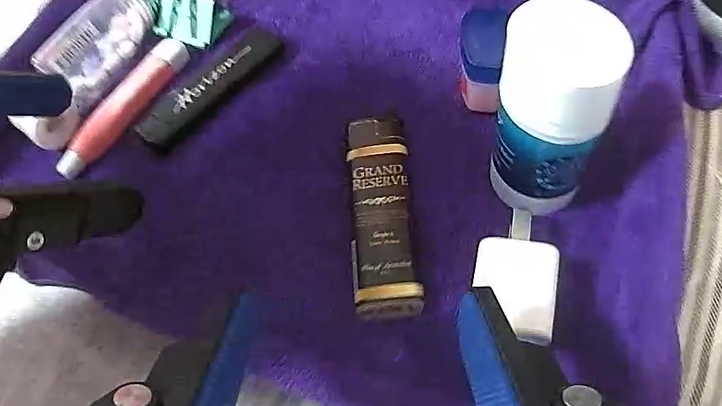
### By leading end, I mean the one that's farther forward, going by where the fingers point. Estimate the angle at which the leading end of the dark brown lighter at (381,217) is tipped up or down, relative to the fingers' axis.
up by 44 degrees

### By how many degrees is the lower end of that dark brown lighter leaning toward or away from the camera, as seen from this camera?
toward by 27 degrees

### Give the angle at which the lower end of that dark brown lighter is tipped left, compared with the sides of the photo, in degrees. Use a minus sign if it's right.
-4

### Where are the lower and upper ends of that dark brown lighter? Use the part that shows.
(387,318) and (374,116)

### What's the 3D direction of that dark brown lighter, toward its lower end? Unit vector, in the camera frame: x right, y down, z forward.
(0.04, 0.89, -0.46)

